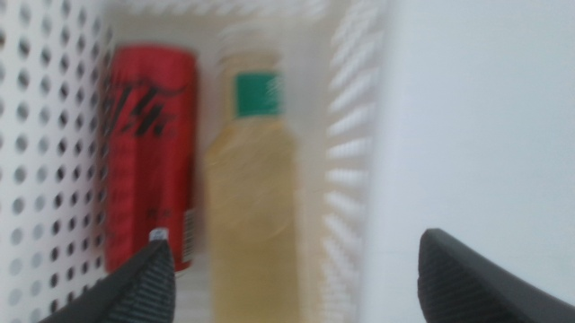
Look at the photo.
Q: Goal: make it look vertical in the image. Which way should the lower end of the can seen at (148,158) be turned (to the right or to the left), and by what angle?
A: Turn it right by 1 deg.
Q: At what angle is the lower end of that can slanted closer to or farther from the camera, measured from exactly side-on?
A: Closer by 1 deg.
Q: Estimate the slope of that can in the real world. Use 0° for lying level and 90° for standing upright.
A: 1 deg.
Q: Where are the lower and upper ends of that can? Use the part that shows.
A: (145,272) and (150,43)
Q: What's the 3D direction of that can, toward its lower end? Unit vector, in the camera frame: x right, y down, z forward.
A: x=-0.02, y=1.00, z=-0.01
